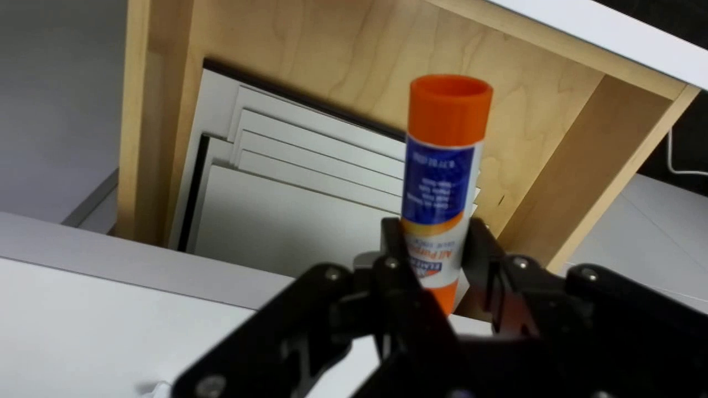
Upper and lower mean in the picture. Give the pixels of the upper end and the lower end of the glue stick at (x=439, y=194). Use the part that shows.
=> (x=451, y=75) and (x=428, y=311)
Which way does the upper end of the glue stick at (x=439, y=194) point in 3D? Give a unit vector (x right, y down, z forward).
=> x=-0.02, y=-0.87, z=-0.50
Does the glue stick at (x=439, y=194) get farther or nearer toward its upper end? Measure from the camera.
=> nearer
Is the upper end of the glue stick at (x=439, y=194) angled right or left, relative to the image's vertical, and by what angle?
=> right by 6 deg
